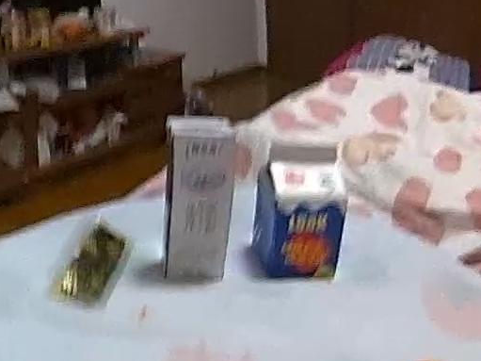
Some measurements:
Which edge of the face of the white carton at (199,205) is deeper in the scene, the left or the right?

right

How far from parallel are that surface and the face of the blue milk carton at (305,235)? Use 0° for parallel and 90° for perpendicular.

1 deg

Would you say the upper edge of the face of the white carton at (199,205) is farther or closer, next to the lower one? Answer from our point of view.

closer

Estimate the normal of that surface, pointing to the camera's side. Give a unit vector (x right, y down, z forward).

[0.25, 0.33, -0.91]

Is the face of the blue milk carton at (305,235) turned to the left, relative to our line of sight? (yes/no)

no

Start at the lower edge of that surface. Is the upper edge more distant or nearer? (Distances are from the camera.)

nearer

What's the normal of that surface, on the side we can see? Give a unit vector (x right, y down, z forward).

[0.22, 0.33, -0.92]

